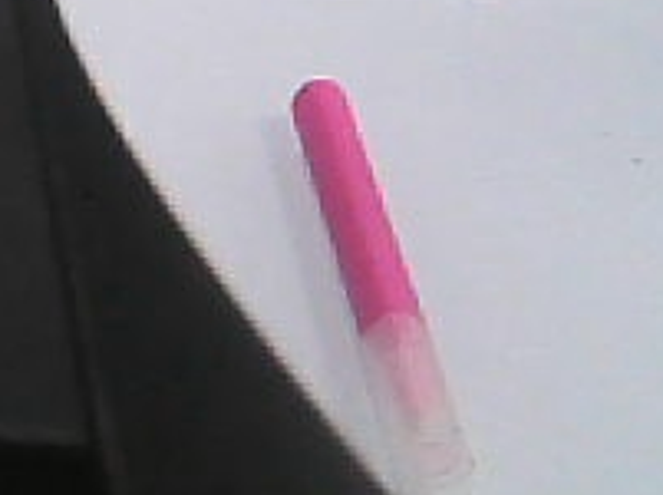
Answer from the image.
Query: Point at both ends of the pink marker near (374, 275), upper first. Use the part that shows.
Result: (310, 81) and (444, 488)
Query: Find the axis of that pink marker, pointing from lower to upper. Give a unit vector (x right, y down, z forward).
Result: x=-0.17, y=-0.65, z=0.74
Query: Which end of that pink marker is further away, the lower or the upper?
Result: The upper end.
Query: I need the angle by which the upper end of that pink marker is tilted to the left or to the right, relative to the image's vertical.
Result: 18° to the left.
